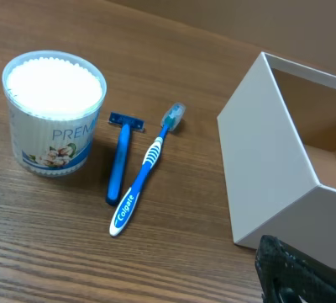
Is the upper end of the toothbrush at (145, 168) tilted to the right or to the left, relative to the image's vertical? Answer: to the right
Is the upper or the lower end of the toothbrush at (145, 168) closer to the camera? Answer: the lower end
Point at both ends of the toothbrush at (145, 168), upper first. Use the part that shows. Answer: (179, 102) and (111, 235)
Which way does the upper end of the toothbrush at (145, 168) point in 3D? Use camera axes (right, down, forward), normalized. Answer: (0.29, -0.64, 0.71)
